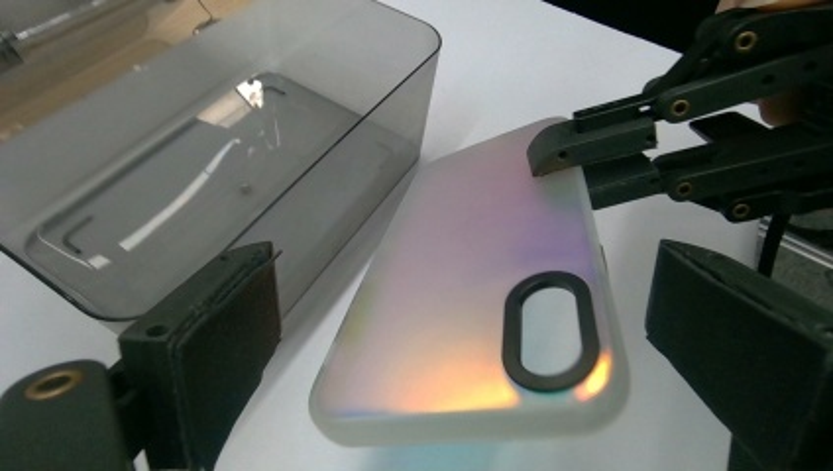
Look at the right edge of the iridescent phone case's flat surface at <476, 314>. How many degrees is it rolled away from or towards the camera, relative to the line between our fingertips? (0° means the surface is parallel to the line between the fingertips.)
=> Towards the camera by 26°.
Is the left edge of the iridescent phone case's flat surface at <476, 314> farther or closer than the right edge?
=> Farther.
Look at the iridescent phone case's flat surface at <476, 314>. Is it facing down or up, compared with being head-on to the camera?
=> Up.
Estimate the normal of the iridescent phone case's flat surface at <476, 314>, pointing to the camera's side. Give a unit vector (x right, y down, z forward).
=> [-0.44, -0.78, -0.44]
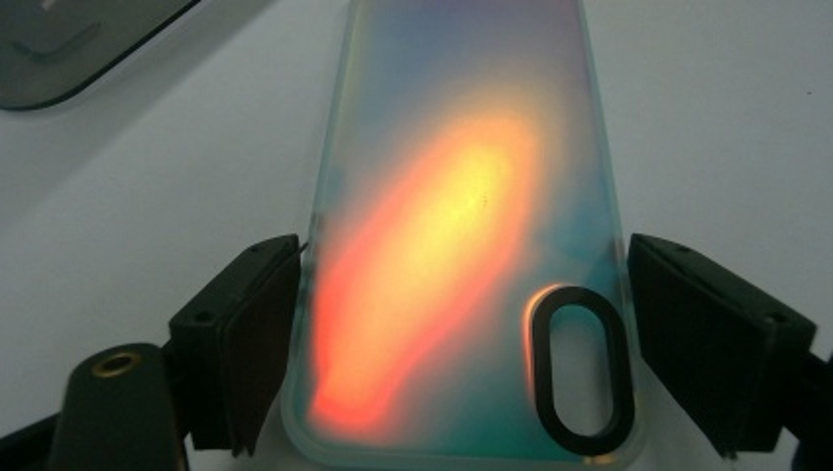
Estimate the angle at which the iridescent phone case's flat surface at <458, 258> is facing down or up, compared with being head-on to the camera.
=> Up by 24°.
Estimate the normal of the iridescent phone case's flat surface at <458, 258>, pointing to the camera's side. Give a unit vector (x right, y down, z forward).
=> [-0.02, -0.45, -0.89]
